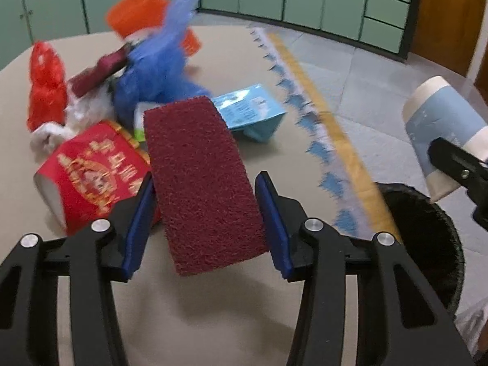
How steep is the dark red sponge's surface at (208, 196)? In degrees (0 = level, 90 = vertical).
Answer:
24°.
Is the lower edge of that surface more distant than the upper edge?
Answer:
No.
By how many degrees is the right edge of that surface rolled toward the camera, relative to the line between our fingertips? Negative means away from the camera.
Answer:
-1
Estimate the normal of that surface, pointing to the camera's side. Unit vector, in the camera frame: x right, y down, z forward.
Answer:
x=0.17, y=-0.23, z=-0.96
